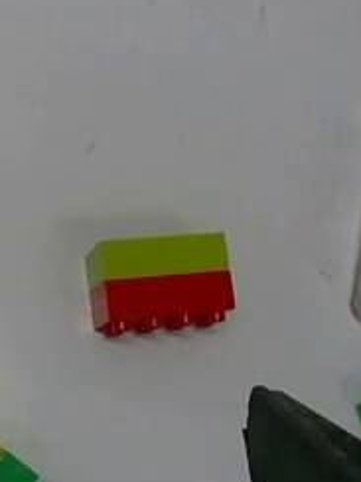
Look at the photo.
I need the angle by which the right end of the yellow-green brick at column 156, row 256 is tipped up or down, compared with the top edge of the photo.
Up by 5°.

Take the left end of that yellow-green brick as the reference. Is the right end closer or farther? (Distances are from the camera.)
Farther.

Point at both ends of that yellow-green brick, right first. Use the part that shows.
column 227, row 250 and column 87, row 262

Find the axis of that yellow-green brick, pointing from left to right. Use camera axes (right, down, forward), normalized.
x=0.93, y=-0.07, z=0.36

